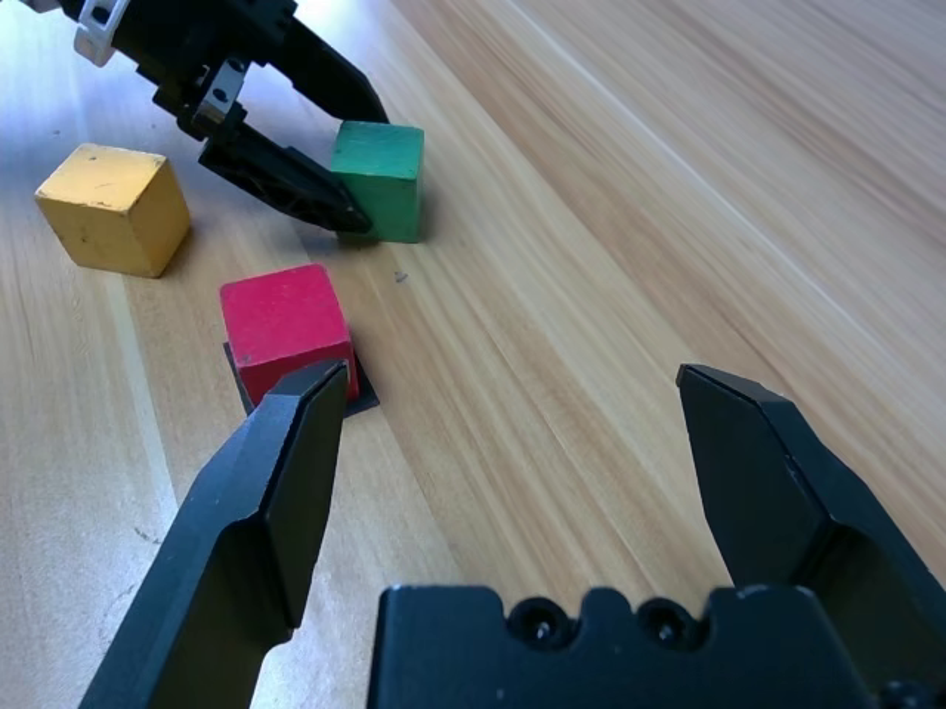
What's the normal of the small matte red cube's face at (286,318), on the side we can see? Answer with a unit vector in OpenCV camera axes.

[0.09, -0.56, -0.83]

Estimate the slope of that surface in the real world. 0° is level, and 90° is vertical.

1 deg

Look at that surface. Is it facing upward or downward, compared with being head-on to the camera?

upward

